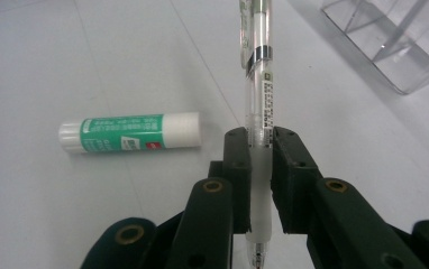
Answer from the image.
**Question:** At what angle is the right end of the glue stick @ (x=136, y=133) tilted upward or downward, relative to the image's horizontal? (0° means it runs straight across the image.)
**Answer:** 3 degrees up

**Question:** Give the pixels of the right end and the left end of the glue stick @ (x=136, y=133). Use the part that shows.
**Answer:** (x=199, y=130) and (x=58, y=137)

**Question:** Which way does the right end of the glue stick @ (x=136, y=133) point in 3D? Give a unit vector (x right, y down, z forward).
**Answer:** x=1.00, y=-0.05, z=-0.03

